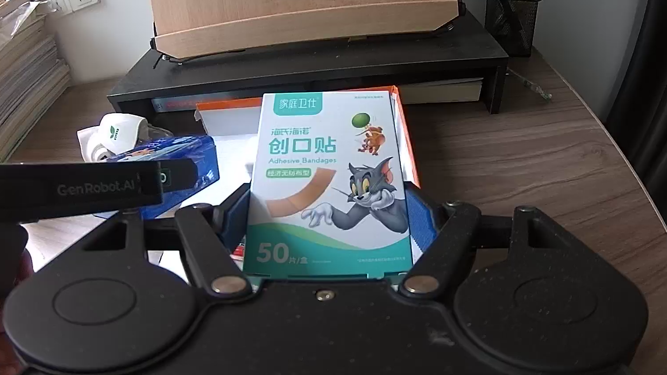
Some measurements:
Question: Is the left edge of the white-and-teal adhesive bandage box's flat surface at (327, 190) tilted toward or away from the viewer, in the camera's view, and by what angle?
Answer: 0 deg.

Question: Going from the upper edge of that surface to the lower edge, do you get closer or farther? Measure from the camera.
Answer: Closer.

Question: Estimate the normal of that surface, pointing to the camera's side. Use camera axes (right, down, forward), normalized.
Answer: x=0.01, y=-0.46, z=-0.89

